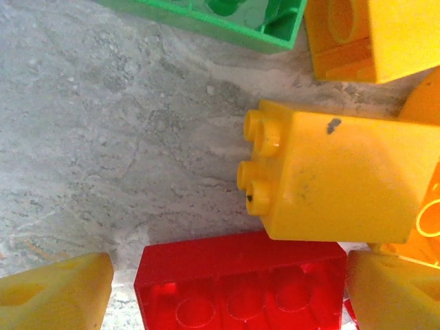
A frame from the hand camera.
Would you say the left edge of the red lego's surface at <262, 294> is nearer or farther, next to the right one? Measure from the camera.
nearer

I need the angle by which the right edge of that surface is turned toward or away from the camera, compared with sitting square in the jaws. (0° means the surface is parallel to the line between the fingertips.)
away from the camera by 5°

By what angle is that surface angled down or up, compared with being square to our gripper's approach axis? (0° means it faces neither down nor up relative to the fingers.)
up by 7°

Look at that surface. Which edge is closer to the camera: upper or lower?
the upper edge

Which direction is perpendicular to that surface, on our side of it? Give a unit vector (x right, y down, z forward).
[0.07, 0.32, -0.94]

